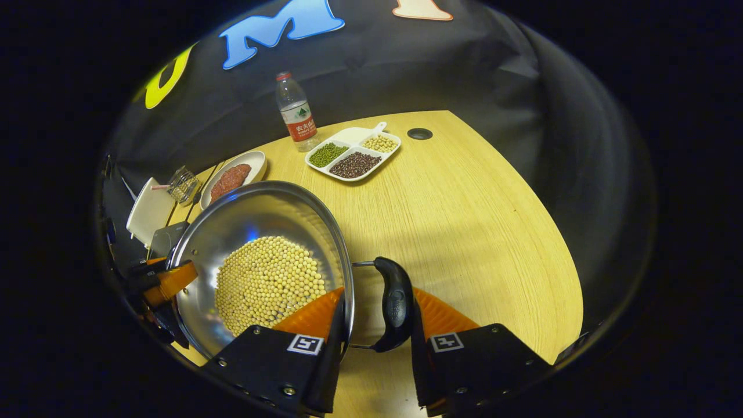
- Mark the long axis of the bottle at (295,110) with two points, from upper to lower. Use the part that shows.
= (283,71) and (309,150)
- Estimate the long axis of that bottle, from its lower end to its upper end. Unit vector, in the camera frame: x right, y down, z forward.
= (-0.14, -0.70, -0.70)
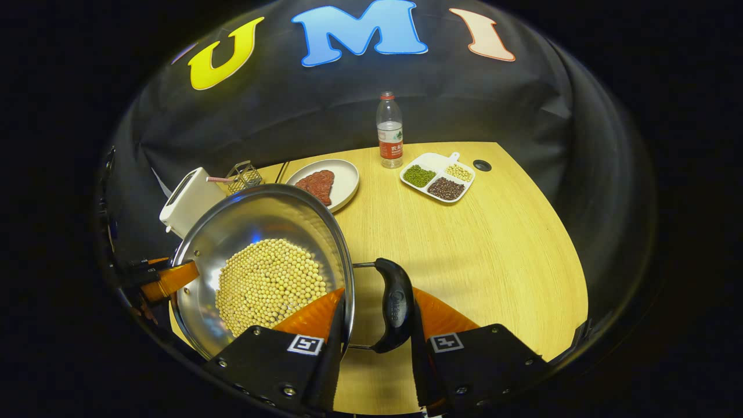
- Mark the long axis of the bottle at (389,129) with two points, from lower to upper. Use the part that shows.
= (392,168) and (385,91)
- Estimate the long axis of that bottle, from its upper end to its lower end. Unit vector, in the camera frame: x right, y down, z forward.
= (0.11, 0.77, 0.63)
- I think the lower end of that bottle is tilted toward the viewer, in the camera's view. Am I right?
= No.
